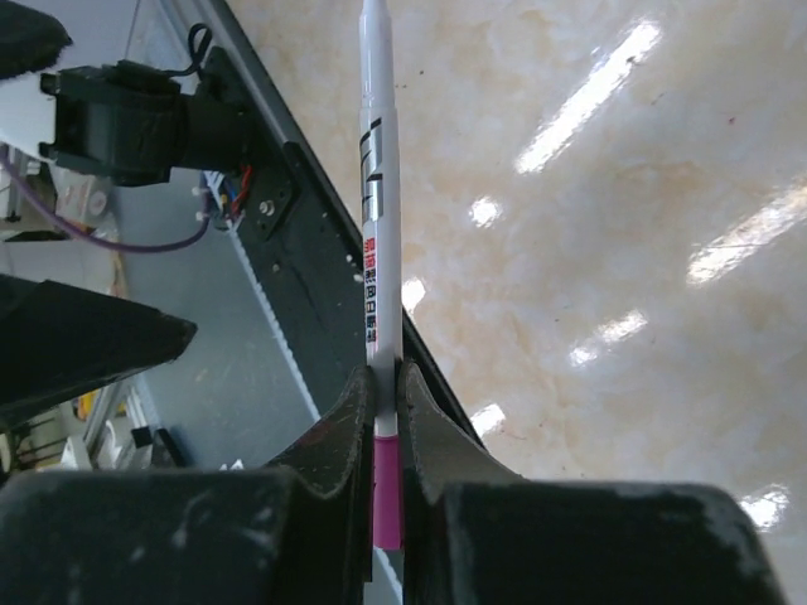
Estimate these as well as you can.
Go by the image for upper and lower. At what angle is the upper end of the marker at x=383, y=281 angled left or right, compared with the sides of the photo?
1° left
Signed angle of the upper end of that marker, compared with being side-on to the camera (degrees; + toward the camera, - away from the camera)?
18
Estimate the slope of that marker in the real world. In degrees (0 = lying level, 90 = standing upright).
7°
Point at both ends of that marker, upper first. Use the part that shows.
x=377, y=0 and x=389, y=549
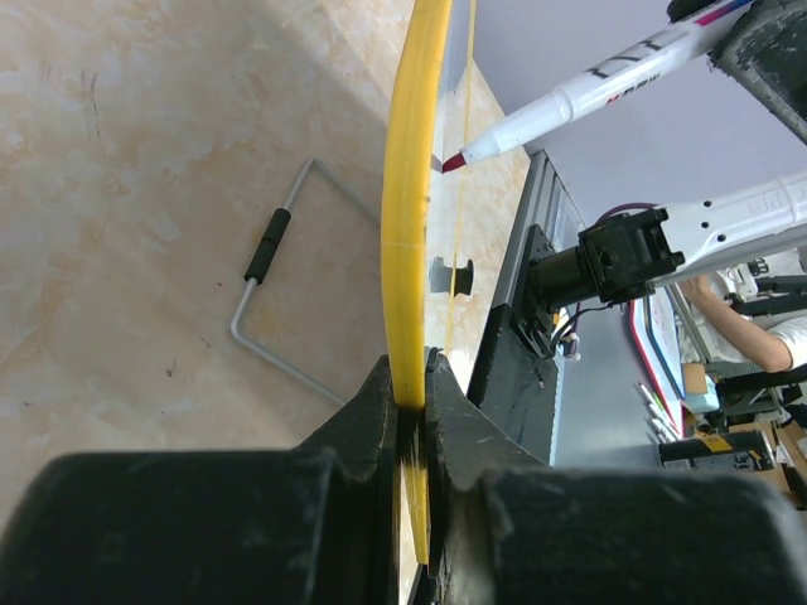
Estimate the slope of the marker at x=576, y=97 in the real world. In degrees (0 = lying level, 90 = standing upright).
58°
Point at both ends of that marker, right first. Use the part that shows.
x=753, y=4 and x=441, y=168
